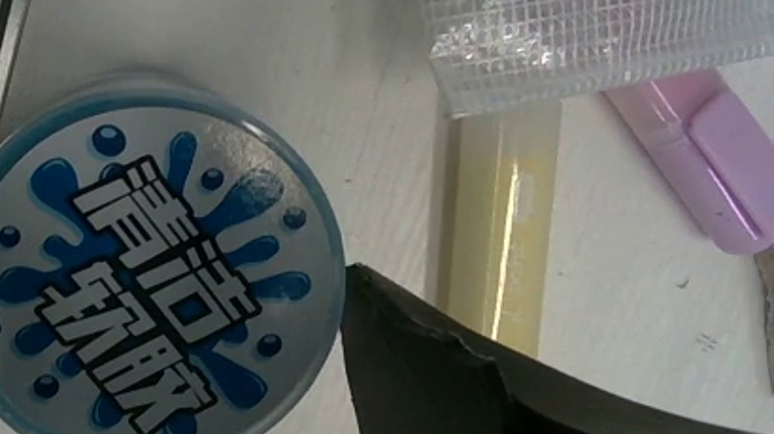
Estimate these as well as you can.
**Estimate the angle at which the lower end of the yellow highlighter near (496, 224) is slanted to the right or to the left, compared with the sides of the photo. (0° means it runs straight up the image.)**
5° left

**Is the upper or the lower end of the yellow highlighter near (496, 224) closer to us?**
upper

